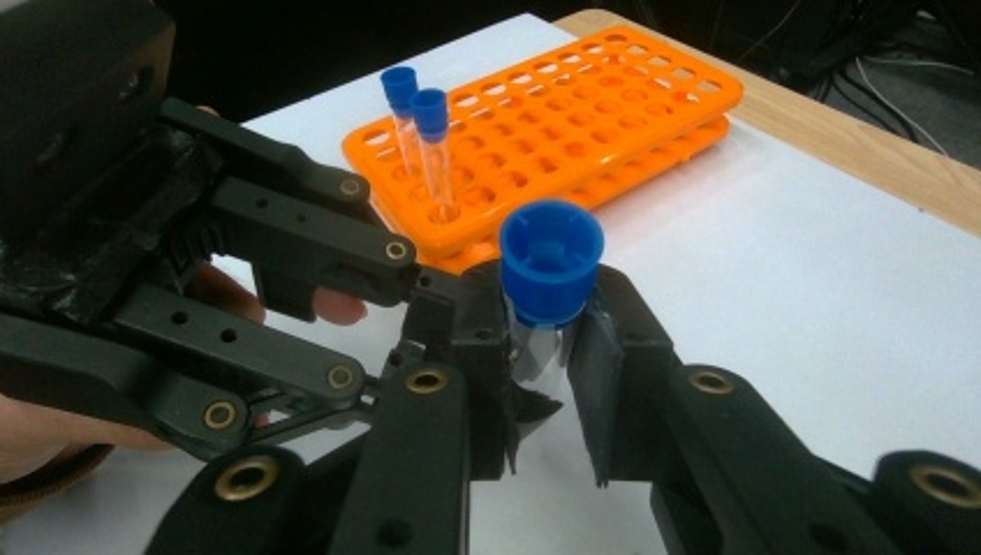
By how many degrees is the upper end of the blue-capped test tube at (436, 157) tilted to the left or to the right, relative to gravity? Right by 2°
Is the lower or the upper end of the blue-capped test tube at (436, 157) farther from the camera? Lower
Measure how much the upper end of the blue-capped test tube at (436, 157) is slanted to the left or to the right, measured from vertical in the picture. Left by 9°
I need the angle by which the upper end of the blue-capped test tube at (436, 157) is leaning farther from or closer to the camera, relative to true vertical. Closer by 4°
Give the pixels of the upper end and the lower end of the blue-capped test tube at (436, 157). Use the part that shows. (425, 89) and (446, 221)
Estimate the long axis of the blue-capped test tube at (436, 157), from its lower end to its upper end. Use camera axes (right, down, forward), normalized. x=-0.03, y=-0.59, z=-0.81
